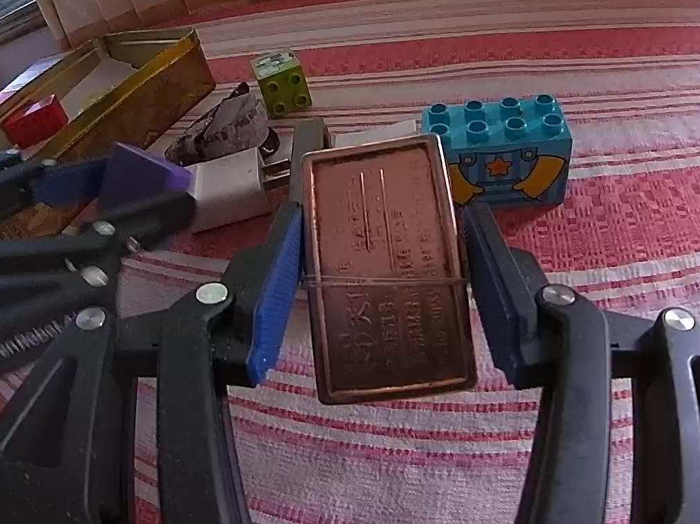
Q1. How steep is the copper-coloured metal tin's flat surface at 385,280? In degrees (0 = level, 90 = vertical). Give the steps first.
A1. Normal (right, down, forward): [-0.21, -0.24, -0.95]
Up: [-0.22, -0.58, -0.78]
Result: 22°

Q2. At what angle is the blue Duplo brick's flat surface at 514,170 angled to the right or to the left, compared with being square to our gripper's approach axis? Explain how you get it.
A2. Normal (right, down, forward): [-0.17, 0.77, -0.62]
Fingers: [0.06, -0.59, 0.80]
Result: 7° left

